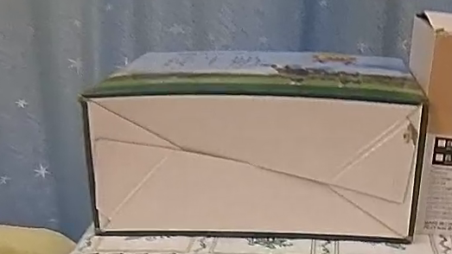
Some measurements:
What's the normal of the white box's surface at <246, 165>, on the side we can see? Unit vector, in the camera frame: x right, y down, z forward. (-0.14, 0.21, -0.97)
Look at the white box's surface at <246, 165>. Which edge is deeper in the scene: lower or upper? the lower edge
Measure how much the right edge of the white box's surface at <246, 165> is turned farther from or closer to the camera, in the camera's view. closer to the camera by 7°
